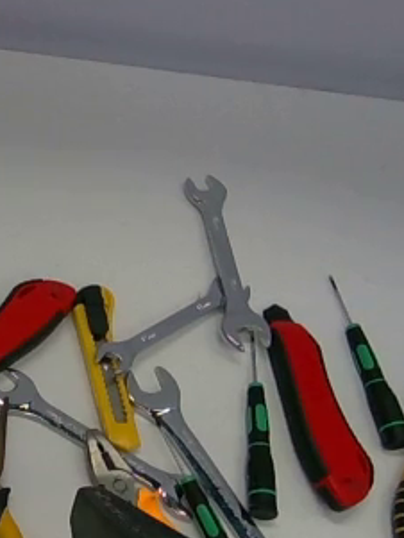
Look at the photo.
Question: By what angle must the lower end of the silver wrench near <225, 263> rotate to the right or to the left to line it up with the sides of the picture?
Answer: Turn it 15 degrees to the left

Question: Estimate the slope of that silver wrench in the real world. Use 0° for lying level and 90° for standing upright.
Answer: 3 degrees

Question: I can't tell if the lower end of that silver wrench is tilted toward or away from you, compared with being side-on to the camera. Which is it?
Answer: Toward me

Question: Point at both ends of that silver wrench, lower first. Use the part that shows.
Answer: <249, 350> and <200, 174>

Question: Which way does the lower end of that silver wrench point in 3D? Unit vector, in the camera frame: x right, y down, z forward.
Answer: (0.21, 0.76, -0.62)

